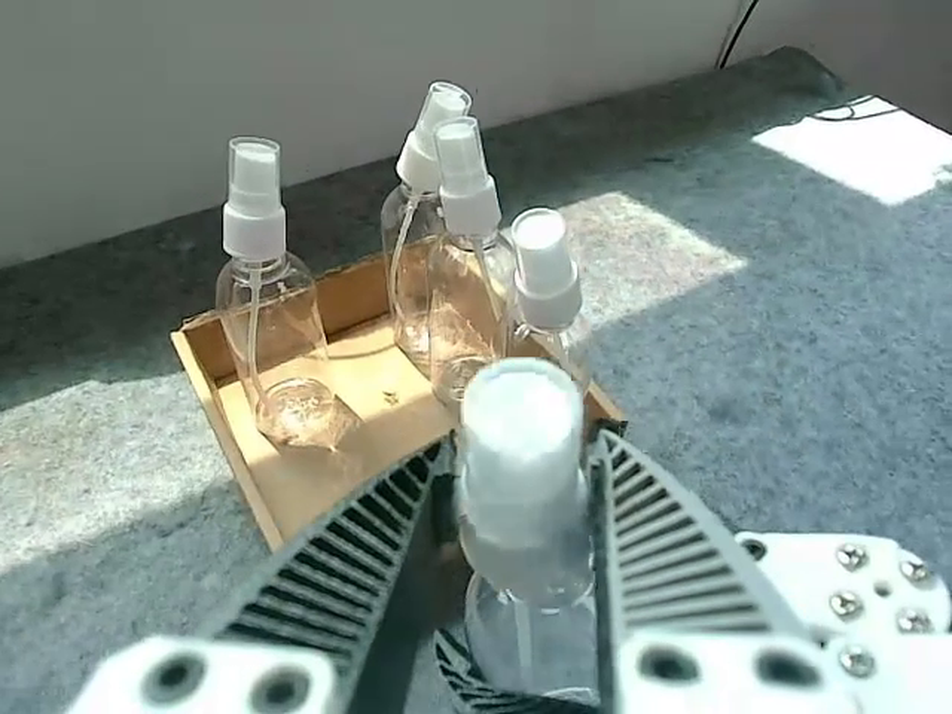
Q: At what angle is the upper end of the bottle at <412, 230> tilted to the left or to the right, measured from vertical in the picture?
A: Right by 4°
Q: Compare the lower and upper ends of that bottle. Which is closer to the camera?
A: Upper
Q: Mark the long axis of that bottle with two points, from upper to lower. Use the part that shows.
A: <424, 78> and <402, 369>
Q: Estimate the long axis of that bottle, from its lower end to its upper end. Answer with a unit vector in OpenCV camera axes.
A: [0.13, -0.67, -0.73]
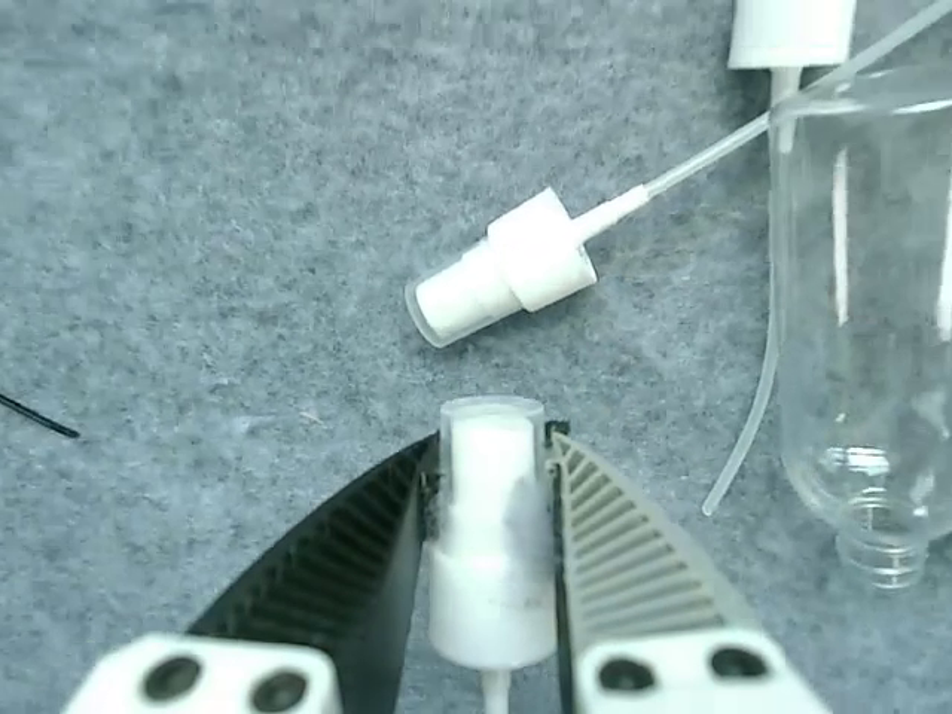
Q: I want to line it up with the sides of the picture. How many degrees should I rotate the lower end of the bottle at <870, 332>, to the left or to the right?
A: 0°
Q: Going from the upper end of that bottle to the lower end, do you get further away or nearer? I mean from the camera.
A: Further away
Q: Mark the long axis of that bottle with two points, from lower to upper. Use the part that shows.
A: <871, 586> and <867, 74>
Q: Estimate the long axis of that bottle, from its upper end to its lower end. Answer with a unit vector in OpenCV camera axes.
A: [0.16, 0.95, 0.26]
